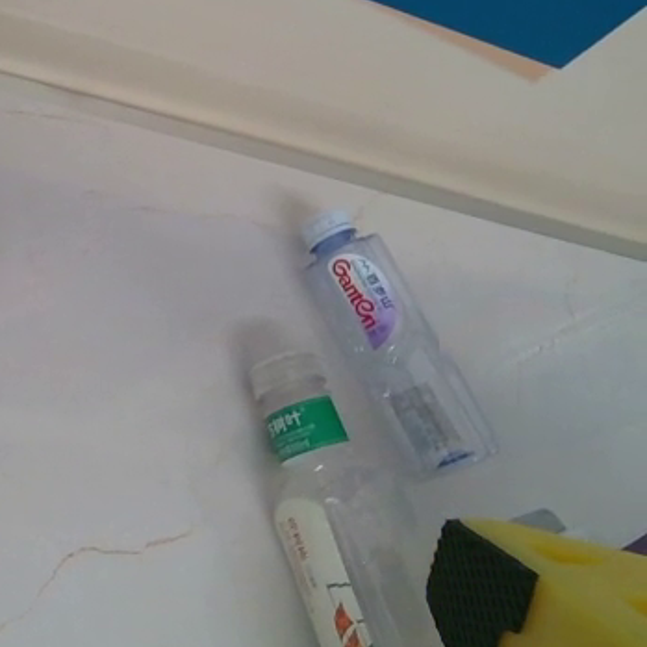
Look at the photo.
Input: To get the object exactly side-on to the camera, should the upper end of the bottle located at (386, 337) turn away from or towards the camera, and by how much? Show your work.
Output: Ends: upper (318, 217); lower (459, 468)
Axis, lower to upper (right, down, forward): x=-0.45, y=-0.89, z=0.09
Result: Turn it 3° towards the camera
